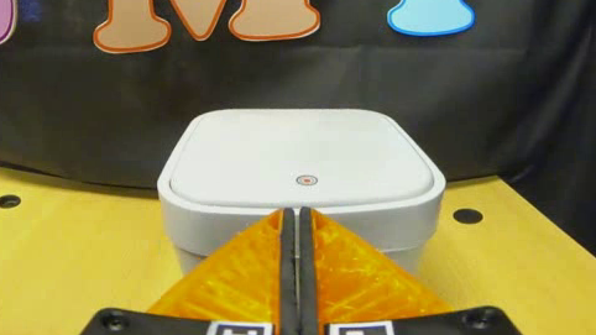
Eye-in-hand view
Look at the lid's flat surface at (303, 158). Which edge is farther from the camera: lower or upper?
upper
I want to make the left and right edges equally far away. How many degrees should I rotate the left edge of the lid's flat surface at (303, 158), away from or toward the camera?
turn it away from the camera by 2°
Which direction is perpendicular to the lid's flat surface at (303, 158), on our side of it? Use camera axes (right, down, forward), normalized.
[0.01, -0.87, -0.50]
